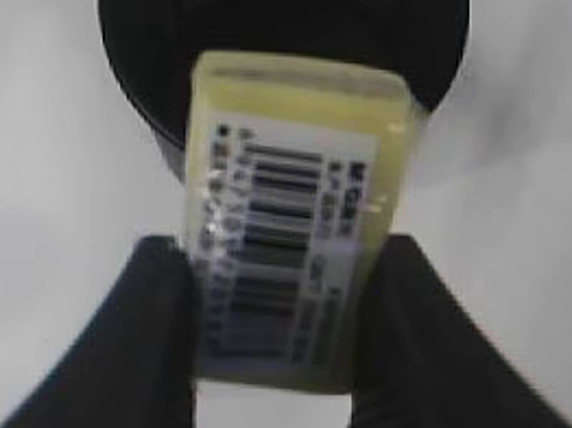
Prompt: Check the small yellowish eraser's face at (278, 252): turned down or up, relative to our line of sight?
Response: Down.

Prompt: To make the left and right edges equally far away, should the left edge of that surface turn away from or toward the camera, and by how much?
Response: Turn it 1° away from the camera.

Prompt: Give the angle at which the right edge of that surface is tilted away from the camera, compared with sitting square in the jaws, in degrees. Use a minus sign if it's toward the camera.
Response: 0

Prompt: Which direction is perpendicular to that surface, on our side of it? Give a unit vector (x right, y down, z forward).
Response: x=0.03, y=0.39, z=-0.92

